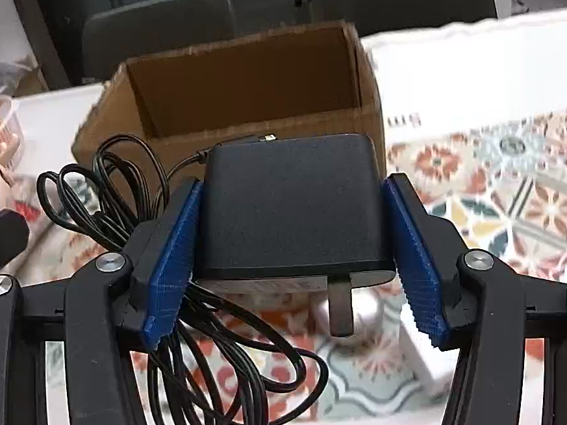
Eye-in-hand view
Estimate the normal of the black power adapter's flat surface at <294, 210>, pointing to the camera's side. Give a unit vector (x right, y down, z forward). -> (-0.11, -0.33, -0.94)
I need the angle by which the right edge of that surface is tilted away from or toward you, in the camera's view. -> 5° toward
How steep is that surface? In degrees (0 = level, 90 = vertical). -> 23°
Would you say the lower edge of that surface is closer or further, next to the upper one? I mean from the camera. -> closer
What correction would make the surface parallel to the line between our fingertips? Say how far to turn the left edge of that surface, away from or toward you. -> turn it 6° toward me
